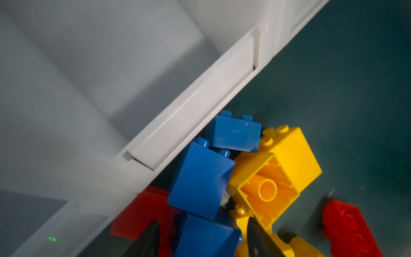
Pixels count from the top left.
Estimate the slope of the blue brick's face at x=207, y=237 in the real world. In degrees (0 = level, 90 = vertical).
3 degrees
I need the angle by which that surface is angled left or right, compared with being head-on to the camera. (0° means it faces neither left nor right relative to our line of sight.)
13 degrees right
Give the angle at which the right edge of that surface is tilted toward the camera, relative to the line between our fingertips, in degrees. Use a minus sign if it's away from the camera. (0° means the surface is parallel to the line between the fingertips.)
-9
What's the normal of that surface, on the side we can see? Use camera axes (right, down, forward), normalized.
[0.18, -0.05, -0.98]
